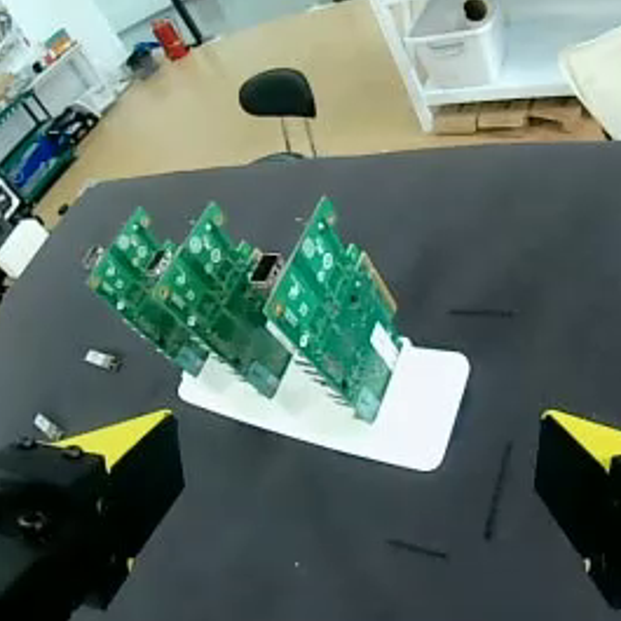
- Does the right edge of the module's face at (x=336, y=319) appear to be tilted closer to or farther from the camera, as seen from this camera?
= farther
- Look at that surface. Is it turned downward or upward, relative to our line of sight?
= down
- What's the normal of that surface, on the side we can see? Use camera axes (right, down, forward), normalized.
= [0.79, 0.13, -0.59]
